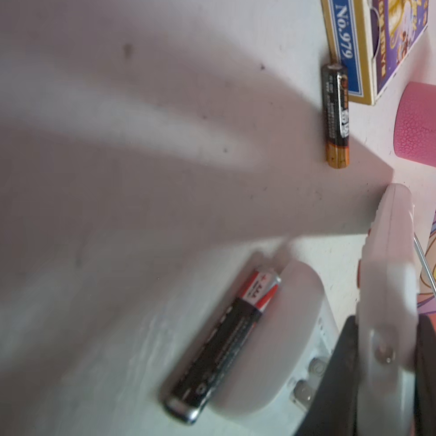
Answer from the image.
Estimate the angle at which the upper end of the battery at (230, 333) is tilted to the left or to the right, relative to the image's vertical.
Right by 33 deg.
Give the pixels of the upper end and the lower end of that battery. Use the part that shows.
(272, 269) and (175, 417)
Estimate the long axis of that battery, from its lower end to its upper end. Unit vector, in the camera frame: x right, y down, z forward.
[0.61, -0.75, 0.26]
